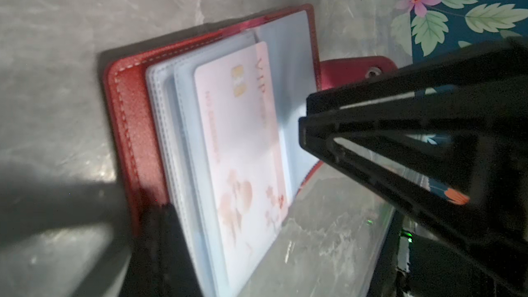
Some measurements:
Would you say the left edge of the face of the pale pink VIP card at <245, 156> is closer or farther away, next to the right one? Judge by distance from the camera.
closer
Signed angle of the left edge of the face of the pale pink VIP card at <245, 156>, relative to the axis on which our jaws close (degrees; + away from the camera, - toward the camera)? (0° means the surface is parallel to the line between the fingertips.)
-40
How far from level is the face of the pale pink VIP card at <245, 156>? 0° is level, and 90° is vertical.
1°
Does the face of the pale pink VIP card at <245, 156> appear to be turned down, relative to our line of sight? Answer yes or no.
yes
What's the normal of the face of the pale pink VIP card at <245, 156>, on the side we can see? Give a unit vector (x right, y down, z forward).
(0.87, 0.16, -0.47)
